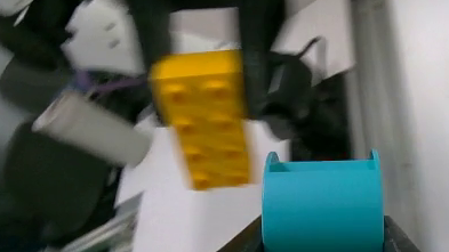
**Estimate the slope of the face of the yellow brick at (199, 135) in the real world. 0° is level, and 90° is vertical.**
76°

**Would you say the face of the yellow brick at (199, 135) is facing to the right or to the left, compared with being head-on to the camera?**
left

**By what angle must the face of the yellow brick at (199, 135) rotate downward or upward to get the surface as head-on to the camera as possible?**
turn it 34° up

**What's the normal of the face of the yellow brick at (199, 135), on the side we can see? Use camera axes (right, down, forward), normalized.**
x=-0.10, y=0.54, z=-0.84

